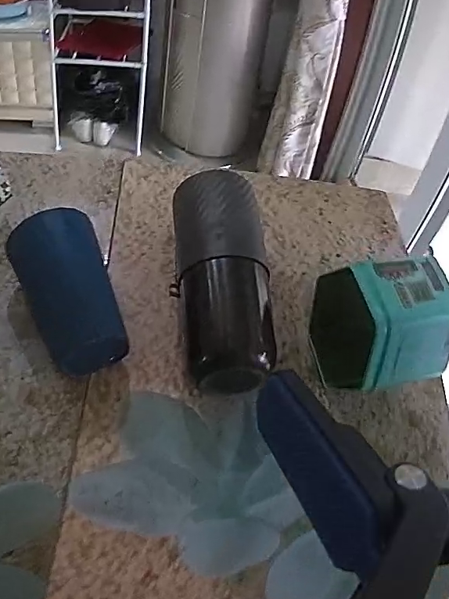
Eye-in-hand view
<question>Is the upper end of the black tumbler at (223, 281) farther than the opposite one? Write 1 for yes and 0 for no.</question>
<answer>1</answer>
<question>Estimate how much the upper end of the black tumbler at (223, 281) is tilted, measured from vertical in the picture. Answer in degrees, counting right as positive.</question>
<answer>-5</answer>
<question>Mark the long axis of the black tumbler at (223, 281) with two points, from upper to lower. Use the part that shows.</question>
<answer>(211, 170) and (230, 393)</answer>
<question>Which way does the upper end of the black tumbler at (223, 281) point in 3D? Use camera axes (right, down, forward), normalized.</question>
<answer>x=-0.08, y=-0.88, z=0.46</answer>
